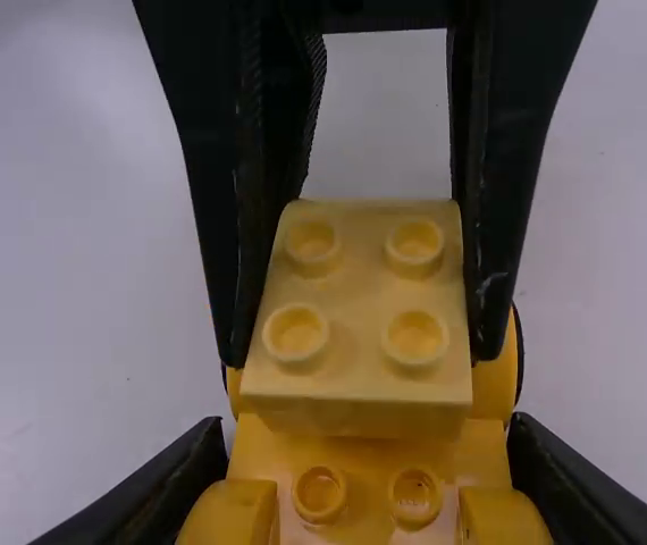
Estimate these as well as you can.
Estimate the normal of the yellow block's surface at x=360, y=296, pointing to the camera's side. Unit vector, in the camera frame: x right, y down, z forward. x=-0.13, y=-0.53, z=-0.84
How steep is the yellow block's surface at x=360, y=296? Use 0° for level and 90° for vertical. 6°.
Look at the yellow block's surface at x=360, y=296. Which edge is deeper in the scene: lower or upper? The upper edge.
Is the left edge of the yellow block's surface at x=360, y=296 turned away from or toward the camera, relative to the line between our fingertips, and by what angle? 2° away from the camera.
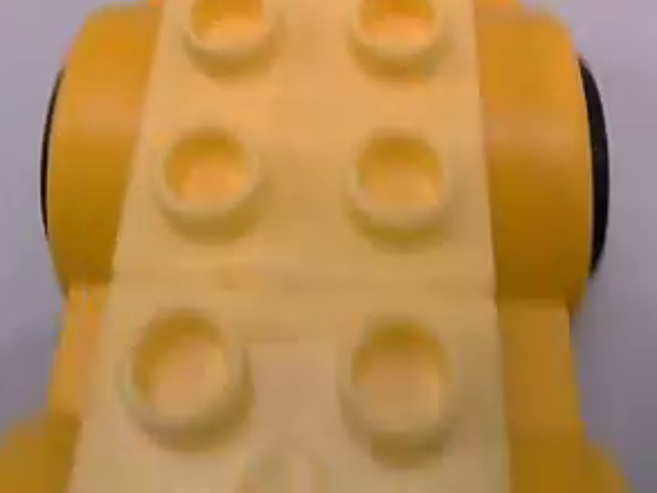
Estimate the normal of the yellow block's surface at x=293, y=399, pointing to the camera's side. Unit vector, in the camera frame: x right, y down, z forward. x=-0.04, y=-0.39, z=-0.92
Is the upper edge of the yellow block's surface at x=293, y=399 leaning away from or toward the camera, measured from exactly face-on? Away from the camera.
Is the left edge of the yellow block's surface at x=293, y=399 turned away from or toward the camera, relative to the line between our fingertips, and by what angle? 3° away from the camera.
